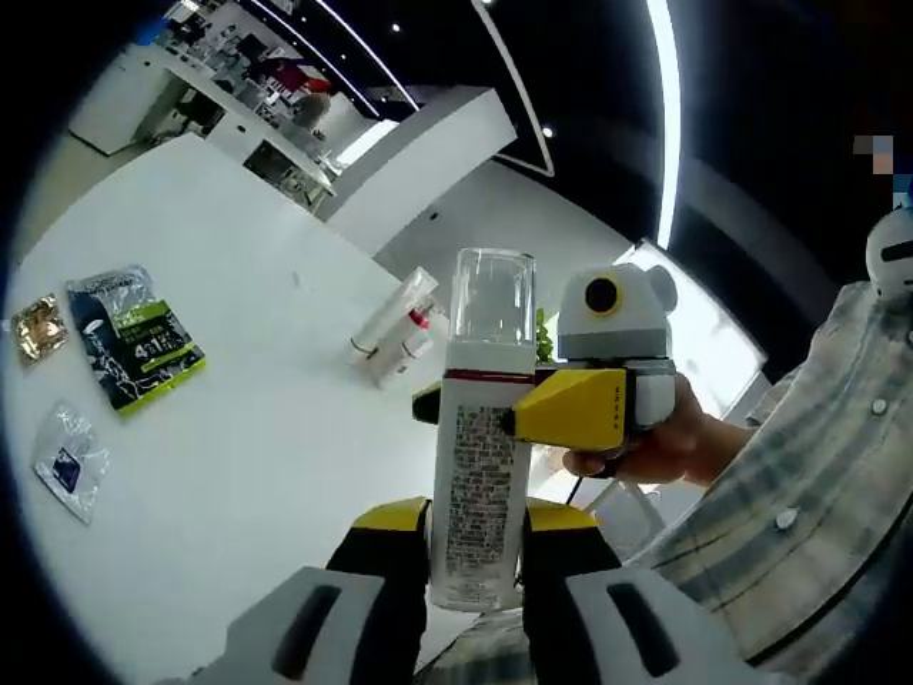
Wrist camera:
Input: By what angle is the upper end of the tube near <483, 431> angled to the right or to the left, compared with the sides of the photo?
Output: 5° right
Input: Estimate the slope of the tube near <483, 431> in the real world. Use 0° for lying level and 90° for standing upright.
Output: 43°
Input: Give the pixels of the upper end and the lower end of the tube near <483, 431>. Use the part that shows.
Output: <496, 250> and <466, 610>
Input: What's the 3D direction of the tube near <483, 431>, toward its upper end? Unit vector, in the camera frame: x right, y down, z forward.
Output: x=0.09, y=-0.98, z=0.20
